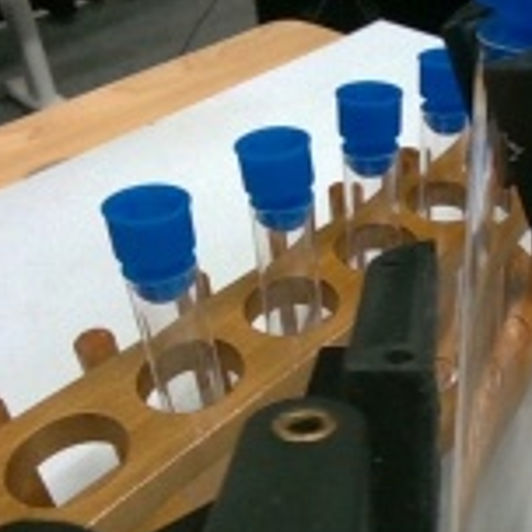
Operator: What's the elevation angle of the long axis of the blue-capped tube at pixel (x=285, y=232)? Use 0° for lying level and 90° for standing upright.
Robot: 86 deg.
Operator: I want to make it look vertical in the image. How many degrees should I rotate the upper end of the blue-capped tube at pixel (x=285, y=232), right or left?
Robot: Turn it right by 5 deg.
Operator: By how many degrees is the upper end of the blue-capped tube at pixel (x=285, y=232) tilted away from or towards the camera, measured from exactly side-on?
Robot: Towards by 33 deg.
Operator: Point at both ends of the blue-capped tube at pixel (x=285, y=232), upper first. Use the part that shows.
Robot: (x=275, y=127) and (x=294, y=334)
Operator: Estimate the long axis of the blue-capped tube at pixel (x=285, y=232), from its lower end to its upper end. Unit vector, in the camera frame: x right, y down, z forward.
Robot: [-0.09, -0.82, -0.57]
